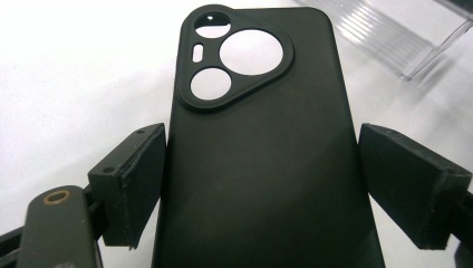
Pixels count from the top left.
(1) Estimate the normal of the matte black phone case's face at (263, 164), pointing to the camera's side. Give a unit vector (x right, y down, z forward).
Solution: (-0.01, -0.41, -0.91)
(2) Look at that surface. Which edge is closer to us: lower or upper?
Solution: Lower
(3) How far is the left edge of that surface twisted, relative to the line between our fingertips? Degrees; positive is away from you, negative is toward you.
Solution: 1
